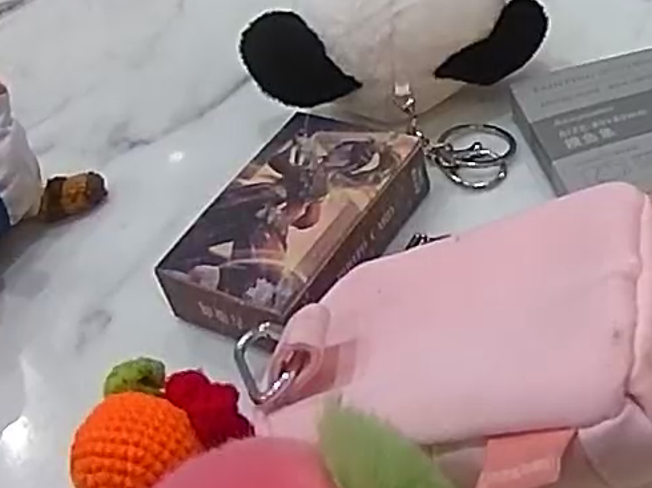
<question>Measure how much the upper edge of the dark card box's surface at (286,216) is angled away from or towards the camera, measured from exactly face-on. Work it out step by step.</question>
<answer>Normal (right, down, forward): x=-0.24, y=-0.71, z=-0.66
Result: 49° away</answer>
